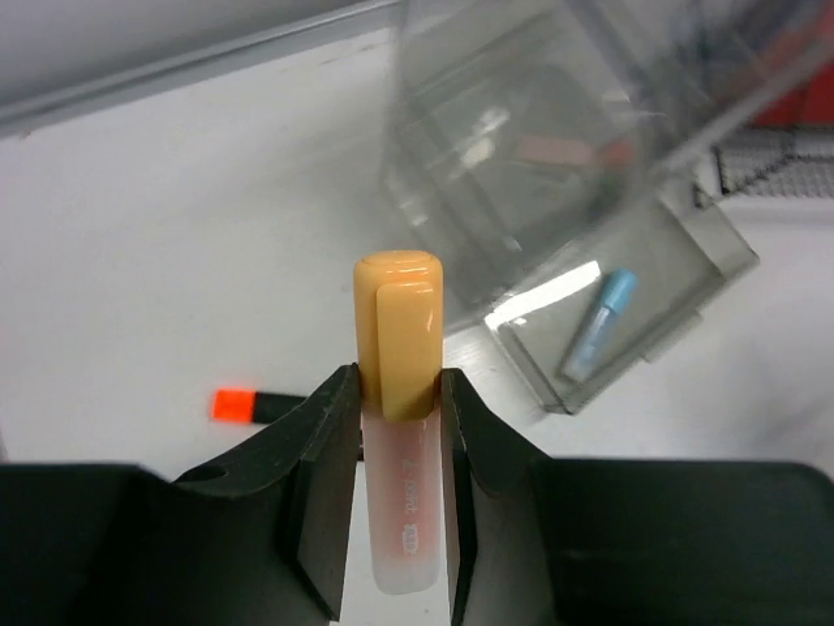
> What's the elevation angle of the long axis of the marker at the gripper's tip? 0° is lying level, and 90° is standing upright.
32°
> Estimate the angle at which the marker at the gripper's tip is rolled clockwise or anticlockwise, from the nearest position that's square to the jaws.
0°
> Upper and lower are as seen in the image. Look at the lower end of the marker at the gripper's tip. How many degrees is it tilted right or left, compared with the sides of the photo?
right by 2°
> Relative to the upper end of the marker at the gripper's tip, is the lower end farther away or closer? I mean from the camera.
farther away
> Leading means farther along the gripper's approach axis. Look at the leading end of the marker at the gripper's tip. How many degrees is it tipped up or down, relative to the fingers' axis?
up by 62°
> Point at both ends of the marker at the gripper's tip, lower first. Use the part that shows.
(x=406, y=593) and (x=395, y=251)
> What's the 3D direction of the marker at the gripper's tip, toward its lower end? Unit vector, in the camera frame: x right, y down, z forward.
[0.01, 0.93, 0.37]
